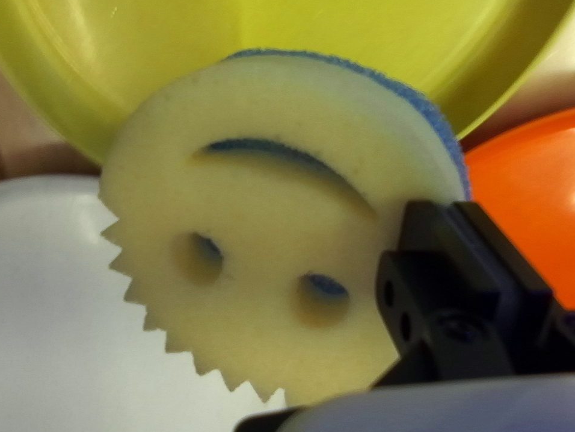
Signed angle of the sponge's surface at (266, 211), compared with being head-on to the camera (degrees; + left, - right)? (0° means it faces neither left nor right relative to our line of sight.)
14

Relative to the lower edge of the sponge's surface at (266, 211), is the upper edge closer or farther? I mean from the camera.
Closer

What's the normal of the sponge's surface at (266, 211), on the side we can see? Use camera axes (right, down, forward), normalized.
(-0.19, 0.43, -0.88)

